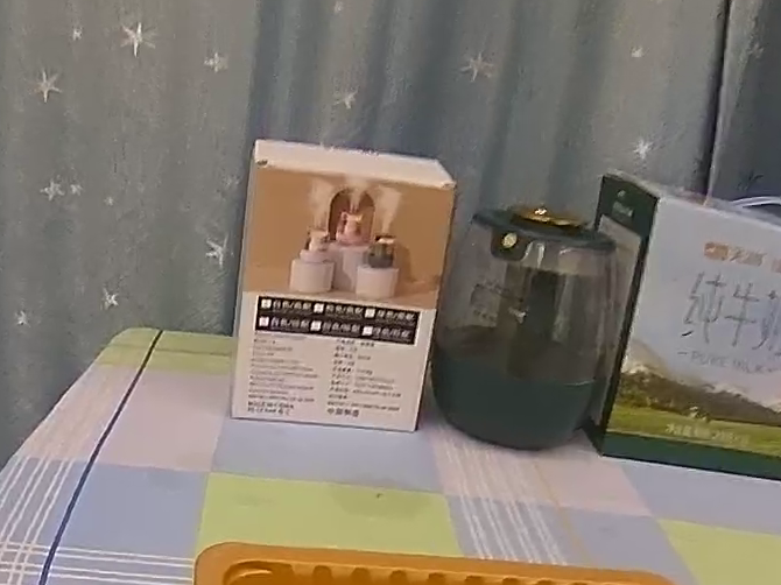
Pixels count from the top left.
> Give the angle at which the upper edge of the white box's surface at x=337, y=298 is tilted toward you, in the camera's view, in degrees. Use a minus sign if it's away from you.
15
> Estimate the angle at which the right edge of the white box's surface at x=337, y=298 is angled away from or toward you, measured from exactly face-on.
5 degrees away from me
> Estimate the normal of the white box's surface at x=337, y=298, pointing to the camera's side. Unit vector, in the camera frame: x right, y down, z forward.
(0.13, 0.25, -0.96)
